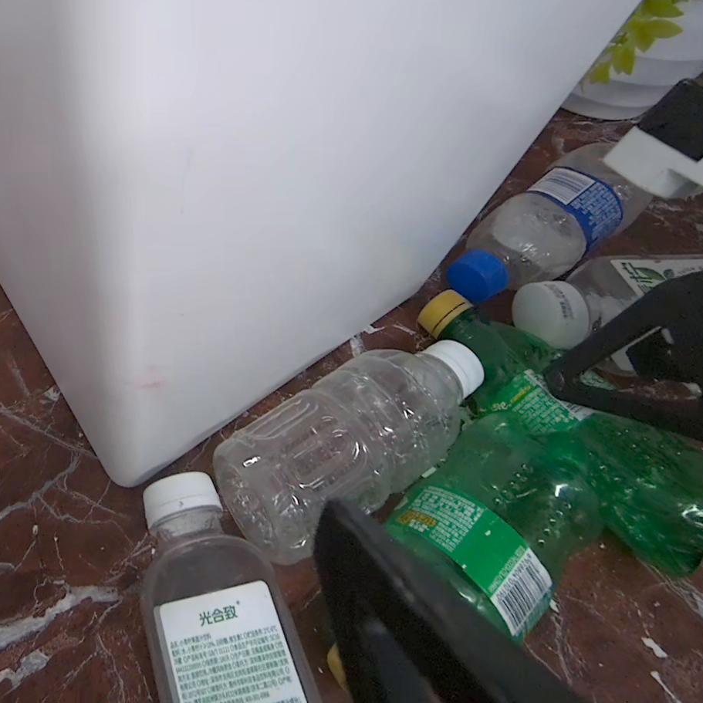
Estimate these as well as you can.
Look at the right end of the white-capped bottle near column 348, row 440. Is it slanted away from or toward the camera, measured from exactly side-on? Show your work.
Ends: right column 478, row 359; left column 231, row 513
Axis, left to right (right, down, forward): x=0.68, y=-0.43, z=0.59
Result: away

